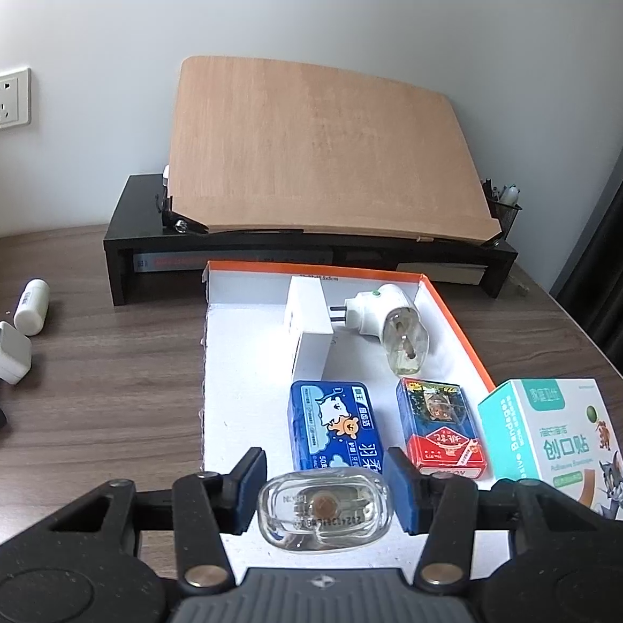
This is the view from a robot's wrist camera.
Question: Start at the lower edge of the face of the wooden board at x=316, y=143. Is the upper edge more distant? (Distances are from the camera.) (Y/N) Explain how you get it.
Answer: Normal (right, down, forward): (0.28, -0.30, -0.91)
Result: Y

